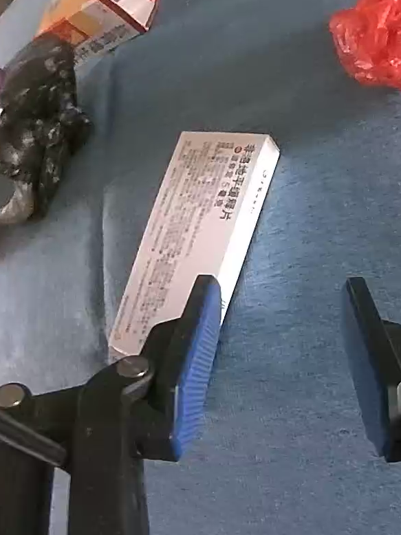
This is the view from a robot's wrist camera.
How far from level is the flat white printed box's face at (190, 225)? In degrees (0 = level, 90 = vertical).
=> 2°.
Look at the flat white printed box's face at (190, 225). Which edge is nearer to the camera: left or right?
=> Right.
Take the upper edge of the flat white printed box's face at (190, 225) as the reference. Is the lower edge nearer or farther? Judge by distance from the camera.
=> Nearer.
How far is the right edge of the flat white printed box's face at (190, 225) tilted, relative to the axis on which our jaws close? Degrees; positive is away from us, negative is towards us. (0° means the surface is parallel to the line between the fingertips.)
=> -22
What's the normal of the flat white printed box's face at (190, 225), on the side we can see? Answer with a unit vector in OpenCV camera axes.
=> x=-0.51, y=-0.26, z=-0.82
